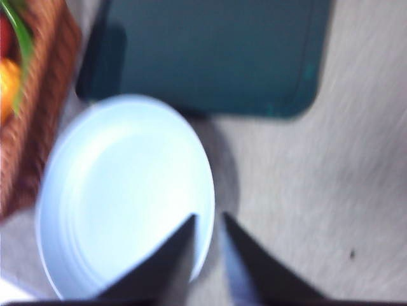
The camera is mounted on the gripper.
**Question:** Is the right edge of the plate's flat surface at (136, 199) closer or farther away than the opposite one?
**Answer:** closer

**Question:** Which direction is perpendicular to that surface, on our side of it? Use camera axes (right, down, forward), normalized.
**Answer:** (-0.46, -0.18, -0.87)

